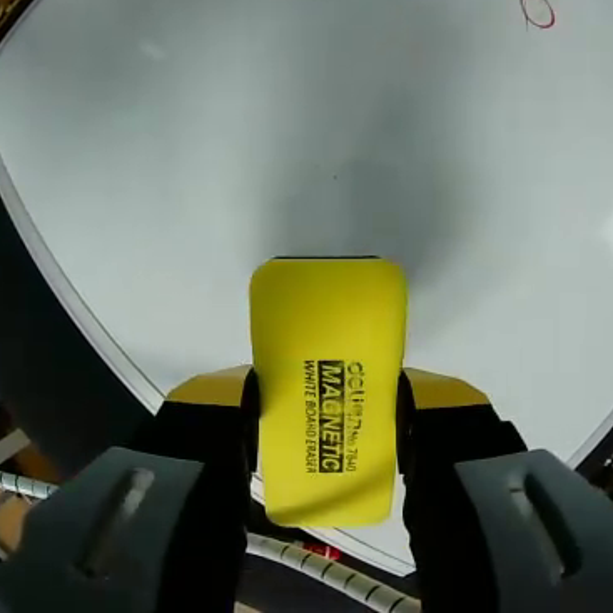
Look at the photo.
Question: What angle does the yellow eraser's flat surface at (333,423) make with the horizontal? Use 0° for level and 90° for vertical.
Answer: 1°.

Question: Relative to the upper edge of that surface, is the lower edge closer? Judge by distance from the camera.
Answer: No.

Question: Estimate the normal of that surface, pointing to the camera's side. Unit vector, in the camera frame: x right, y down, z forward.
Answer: x=-0.08, y=0.21, z=-0.97

